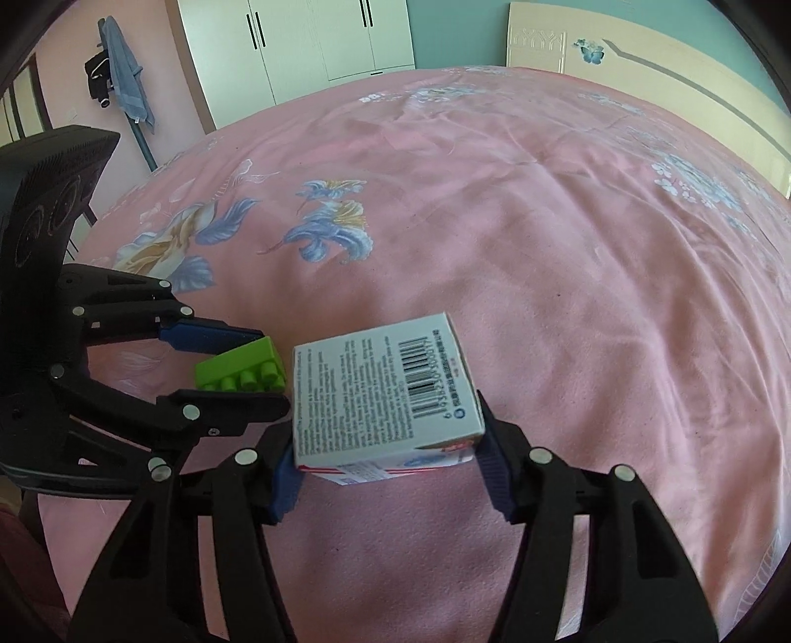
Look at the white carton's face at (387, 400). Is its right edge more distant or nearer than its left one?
nearer
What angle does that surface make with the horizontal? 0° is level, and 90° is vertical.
3°
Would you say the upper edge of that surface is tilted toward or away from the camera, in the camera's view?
away from the camera
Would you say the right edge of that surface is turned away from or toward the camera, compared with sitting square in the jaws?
toward the camera
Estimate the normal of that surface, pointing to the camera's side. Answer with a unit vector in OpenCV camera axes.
[-0.14, -0.58, -0.80]
